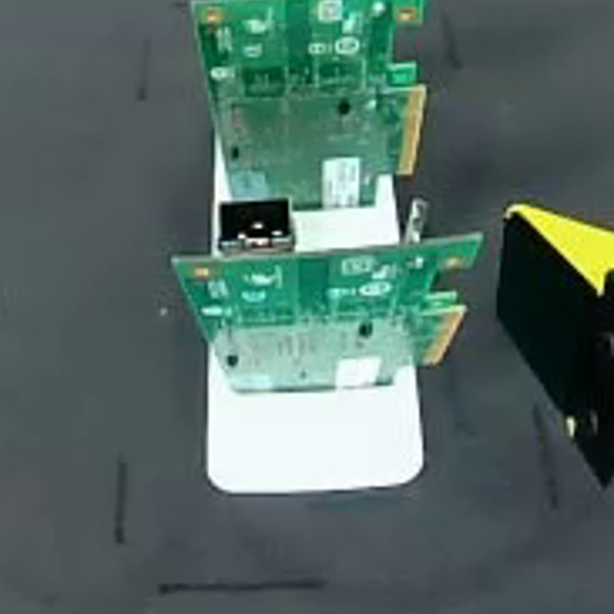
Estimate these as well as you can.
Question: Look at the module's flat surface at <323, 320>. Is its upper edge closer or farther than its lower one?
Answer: Closer.

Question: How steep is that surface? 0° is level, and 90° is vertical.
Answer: 90°.

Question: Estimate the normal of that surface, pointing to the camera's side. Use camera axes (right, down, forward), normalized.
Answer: [0.04, 0.93, -0.36]

